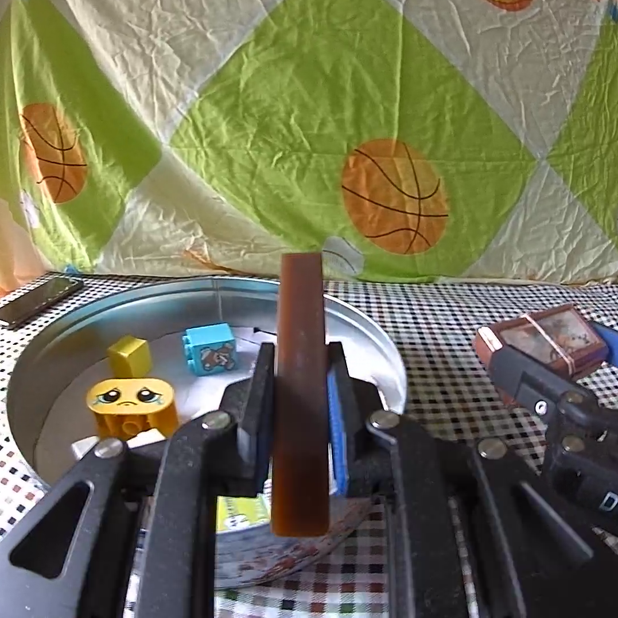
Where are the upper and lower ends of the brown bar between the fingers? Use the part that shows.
<302, 253> and <299, 536>
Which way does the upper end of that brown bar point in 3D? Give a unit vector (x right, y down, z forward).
[0.00, -0.83, 0.56]
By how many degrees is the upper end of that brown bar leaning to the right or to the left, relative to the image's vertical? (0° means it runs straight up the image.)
1 degree to the right
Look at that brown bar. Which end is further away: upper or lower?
the upper end
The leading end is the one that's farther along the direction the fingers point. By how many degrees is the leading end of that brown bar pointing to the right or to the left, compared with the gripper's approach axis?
1 degree to the right
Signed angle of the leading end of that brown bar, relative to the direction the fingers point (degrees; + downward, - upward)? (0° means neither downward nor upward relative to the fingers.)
-33
